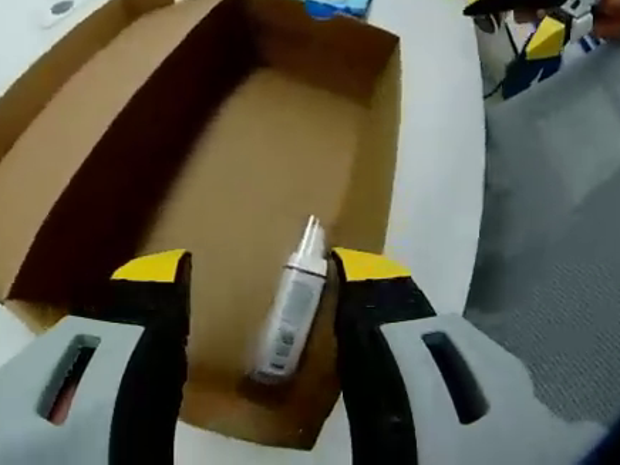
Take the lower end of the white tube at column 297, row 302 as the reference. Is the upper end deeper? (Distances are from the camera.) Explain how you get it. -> Ends: upper column 320, row 216; lower column 270, row 384
Axis, lower to upper (right, down, forward): (0.22, -0.90, 0.37)
Result: yes
